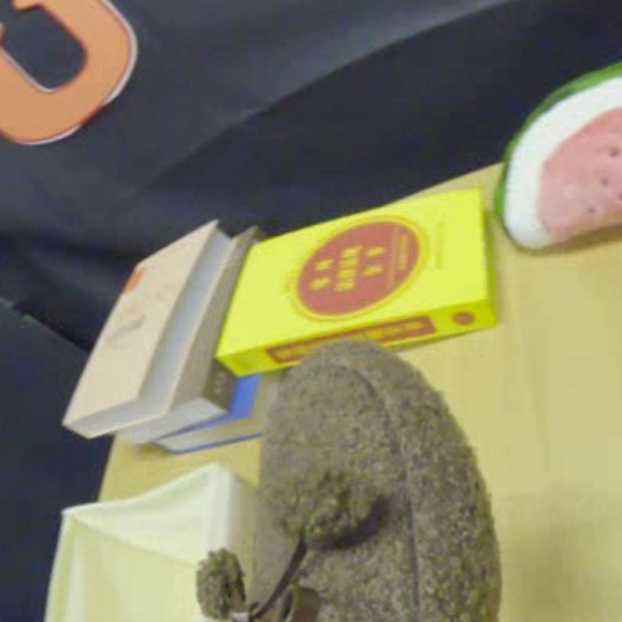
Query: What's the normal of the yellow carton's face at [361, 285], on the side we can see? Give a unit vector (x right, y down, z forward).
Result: [-0.46, -0.61, -0.64]
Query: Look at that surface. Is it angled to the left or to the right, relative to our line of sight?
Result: To the left.
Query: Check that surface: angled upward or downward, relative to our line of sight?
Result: Upward.
